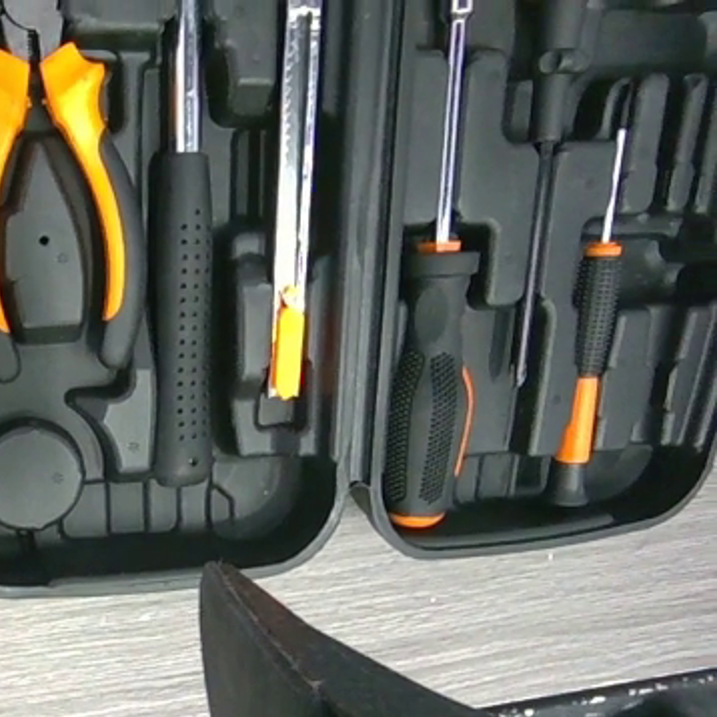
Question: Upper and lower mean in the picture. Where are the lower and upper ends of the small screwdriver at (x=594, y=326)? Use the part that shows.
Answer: (x=570, y=508) and (x=622, y=127)

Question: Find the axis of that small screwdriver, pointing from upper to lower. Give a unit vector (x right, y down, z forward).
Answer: [-0.03, 0.99, 0.12]

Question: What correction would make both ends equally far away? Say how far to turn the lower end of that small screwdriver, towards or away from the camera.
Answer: turn it 5 deg towards the camera

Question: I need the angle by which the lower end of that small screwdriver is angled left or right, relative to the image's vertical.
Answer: 8 deg left

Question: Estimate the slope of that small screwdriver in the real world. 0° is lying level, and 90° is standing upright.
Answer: 2 deg

